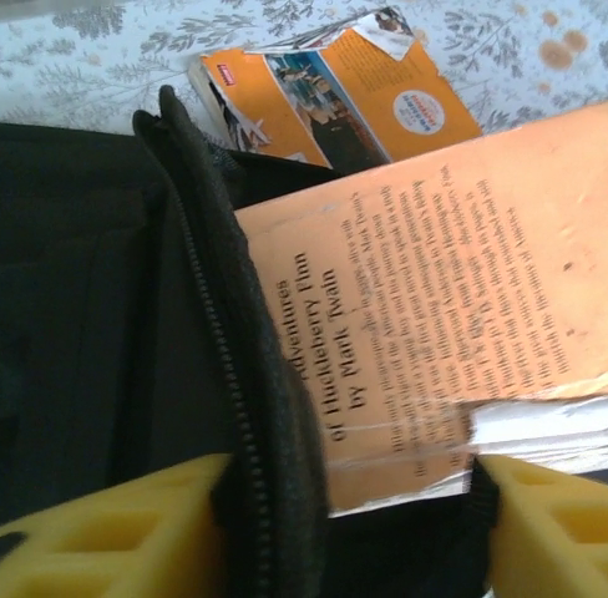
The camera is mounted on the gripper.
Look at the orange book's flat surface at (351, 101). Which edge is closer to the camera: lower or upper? lower
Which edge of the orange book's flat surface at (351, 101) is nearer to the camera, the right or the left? left
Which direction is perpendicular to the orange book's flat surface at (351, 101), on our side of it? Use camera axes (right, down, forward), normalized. x=0.15, y=-0.30, z=-0.94
